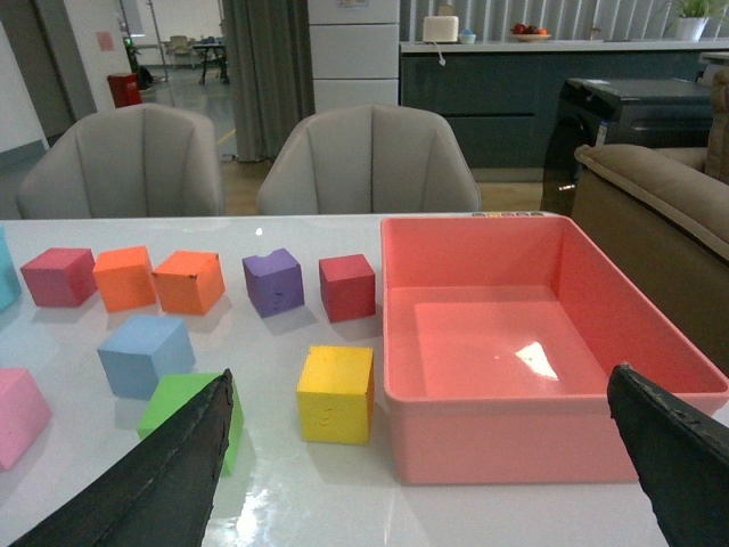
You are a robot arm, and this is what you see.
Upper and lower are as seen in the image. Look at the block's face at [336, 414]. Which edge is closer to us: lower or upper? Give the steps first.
Normal (right, down, forward): [-0.11, 0.49, -0.86]
Result: upper
